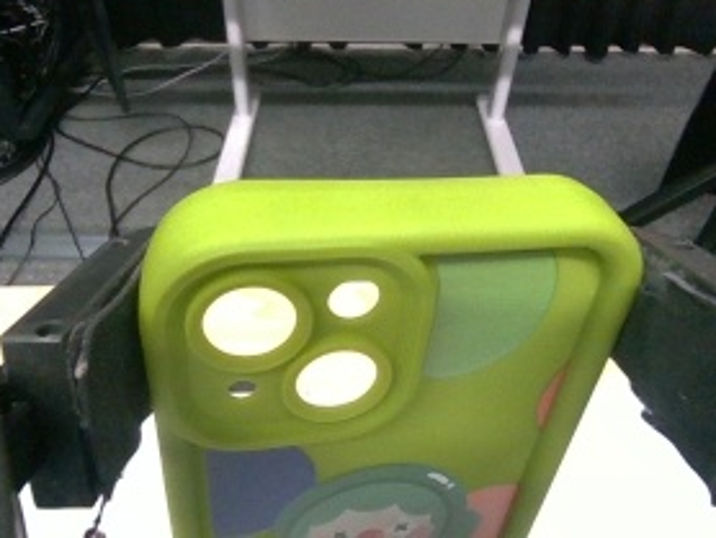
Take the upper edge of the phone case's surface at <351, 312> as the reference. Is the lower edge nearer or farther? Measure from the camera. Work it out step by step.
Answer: Normal (right, down, forward): (0.19, 0.51, -0.84)
Result: Farther
